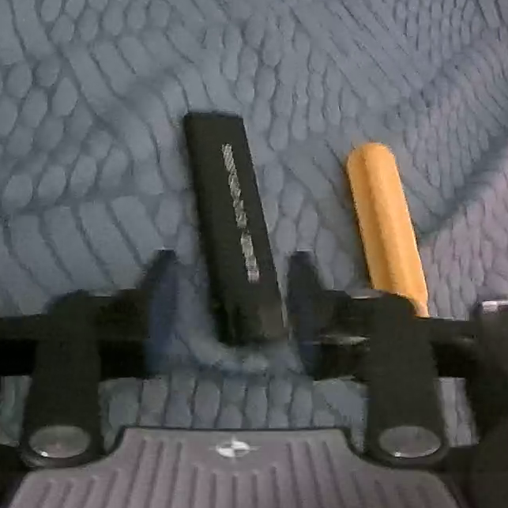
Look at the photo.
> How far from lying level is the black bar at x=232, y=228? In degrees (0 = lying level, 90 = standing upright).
0 degrees
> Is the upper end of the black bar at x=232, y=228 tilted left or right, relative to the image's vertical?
left
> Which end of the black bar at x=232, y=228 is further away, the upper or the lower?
the upper end
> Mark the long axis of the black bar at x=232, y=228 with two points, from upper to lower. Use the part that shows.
x=212, y=108 and x=253, y=347
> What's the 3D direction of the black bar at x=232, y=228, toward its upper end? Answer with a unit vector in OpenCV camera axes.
(-0.17, -0.95, 0.26)
